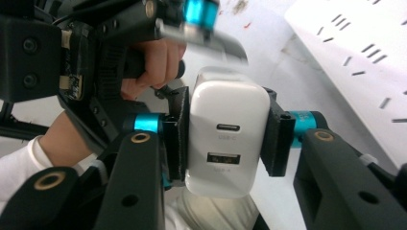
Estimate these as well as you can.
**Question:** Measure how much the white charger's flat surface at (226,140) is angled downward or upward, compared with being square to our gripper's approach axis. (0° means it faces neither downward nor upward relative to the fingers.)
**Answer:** 2° upward

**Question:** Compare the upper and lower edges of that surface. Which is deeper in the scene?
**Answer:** the lower edge

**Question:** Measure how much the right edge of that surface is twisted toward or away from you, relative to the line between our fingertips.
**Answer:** 1° toward me

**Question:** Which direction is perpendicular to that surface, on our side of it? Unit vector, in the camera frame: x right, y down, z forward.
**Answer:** x=-0.02, y=0.27, z=-0.96

